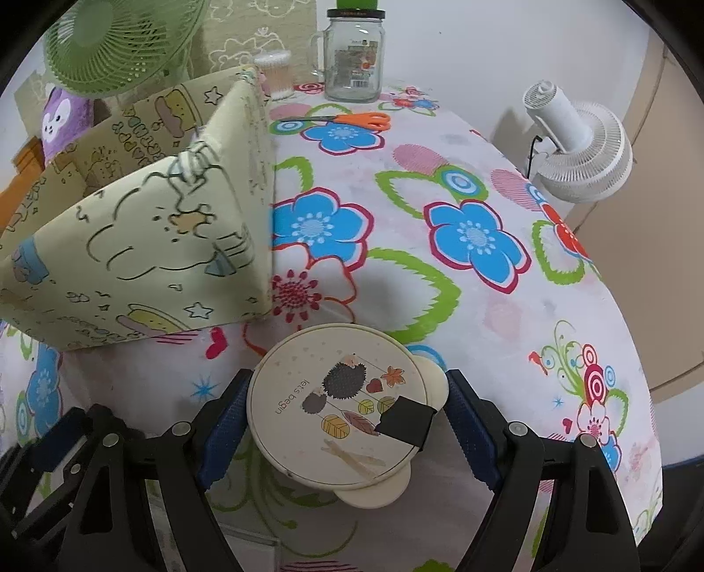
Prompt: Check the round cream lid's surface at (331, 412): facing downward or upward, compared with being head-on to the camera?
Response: Upward

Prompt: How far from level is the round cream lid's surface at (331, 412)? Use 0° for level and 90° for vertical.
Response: 12 degrees

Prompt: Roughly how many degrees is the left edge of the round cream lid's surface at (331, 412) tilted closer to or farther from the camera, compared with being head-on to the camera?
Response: 4 degrees farther from the camera

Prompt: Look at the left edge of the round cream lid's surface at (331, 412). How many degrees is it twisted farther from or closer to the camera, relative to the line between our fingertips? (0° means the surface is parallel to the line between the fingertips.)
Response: 0 degrees

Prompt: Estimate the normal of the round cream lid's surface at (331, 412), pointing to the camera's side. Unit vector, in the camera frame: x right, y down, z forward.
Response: [0.00, -0.70, -0.72]

